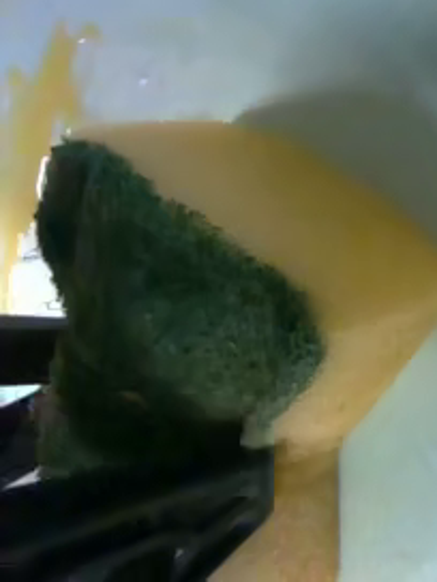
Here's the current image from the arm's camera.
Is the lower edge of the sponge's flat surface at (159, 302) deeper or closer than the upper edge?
Deeper
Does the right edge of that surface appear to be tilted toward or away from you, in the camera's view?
Toward
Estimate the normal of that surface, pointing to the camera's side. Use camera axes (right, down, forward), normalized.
[-0.70, 0.25, -0.67]
